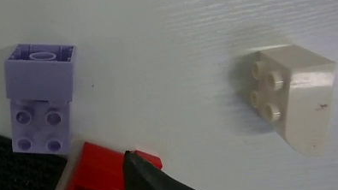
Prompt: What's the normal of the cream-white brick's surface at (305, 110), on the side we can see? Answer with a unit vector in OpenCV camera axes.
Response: [0.20, 0.36, -0.91]

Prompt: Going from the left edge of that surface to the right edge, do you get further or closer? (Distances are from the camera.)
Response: Further.

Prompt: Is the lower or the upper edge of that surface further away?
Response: The lower edge.

